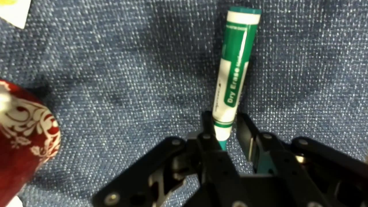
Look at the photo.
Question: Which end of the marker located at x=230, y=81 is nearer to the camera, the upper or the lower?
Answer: Upper.

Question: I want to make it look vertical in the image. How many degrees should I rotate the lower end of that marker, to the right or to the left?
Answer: Turn it 10 degrees right.

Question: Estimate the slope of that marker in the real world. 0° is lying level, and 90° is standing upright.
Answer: 5 degrees.

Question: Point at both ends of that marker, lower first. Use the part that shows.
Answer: x=218, y=148 and x=244, y=7

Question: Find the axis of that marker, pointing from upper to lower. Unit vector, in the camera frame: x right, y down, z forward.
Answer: x=-0.04, y=0.83, z=0.55

